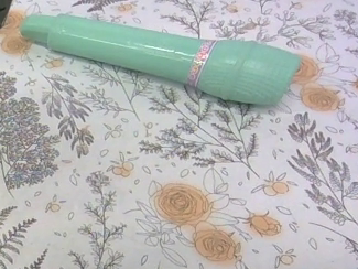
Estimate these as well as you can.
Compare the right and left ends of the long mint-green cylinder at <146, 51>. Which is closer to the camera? right
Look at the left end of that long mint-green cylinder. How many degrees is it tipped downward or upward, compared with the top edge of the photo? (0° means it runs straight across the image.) up by 14 deg
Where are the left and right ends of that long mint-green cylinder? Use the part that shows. <22, 21> and <289, 86>
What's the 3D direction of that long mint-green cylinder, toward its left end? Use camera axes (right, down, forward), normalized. [-0.91, -0.37, 0.17]
